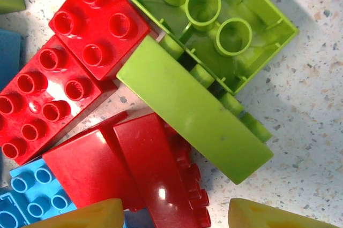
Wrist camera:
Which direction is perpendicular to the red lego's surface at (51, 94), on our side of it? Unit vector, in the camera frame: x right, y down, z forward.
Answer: x=-0.12, y=0.20, z=-0.97
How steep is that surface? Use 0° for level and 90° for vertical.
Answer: 1 degree
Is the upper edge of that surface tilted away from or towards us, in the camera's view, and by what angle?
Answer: 9 degrees towards
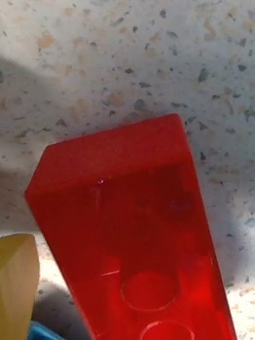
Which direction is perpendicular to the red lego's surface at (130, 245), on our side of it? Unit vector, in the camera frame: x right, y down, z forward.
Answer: x=0.03, y=0.54, z=-0.84
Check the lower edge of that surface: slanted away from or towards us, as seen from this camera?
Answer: away
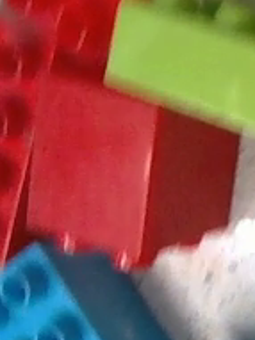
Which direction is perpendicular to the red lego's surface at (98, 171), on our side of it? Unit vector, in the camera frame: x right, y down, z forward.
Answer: x=-0.66, y=0.14, z=-0.74
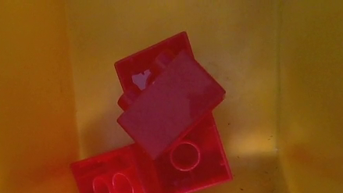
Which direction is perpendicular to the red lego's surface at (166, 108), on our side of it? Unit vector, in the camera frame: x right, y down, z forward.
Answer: x=-0.11, y=-0.12, z=-0.99
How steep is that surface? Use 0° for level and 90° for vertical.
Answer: 4 degrees
